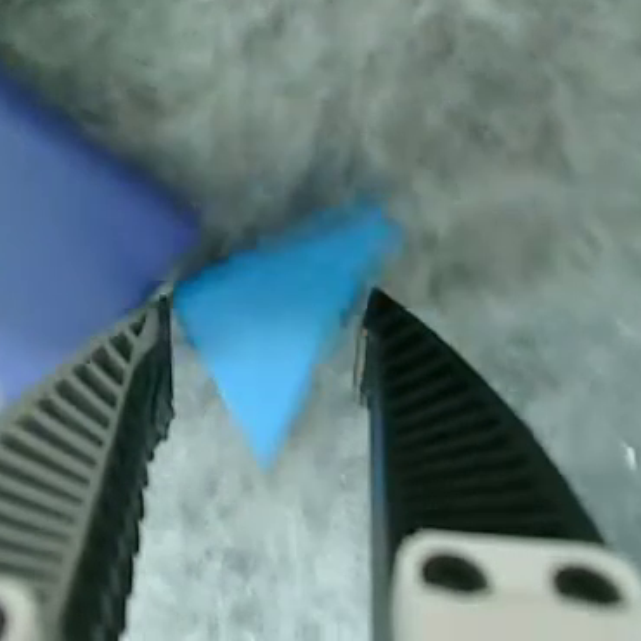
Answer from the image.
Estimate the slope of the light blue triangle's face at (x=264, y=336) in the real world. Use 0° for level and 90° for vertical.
15 degrees
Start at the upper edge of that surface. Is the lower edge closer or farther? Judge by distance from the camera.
farther
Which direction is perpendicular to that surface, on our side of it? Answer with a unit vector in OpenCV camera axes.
[-0.06, 0.30, -0.95]
